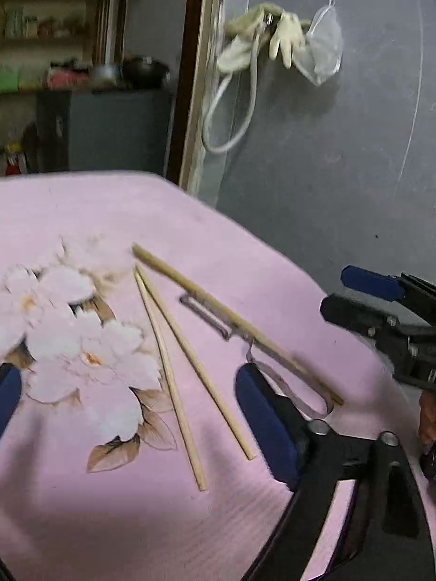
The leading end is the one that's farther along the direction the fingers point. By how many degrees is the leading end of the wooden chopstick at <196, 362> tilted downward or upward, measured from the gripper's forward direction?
26 degrees up
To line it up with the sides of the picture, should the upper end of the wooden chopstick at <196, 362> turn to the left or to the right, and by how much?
turn it 31 degrees right
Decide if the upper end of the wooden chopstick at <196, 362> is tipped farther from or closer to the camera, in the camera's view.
farther
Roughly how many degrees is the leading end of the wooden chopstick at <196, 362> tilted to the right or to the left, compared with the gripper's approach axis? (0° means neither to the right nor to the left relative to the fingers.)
21 degrees left
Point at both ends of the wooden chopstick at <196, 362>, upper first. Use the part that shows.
<136, 266> and <252, 458>
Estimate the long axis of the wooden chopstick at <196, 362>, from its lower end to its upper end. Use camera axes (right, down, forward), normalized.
(-0.54, -0.64, 0.55)
